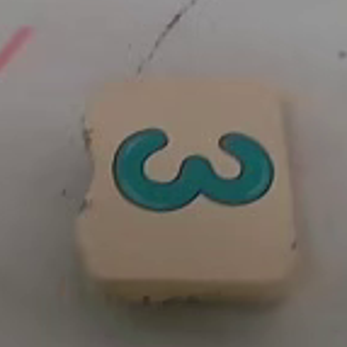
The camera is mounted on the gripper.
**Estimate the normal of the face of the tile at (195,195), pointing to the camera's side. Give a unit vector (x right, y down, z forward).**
x=0.05, y=-0.64, z=-0.77

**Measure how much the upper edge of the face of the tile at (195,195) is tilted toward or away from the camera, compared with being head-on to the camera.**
38 degrees away from the camera

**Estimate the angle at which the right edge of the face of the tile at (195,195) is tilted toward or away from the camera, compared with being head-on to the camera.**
5 degrees away from the camera

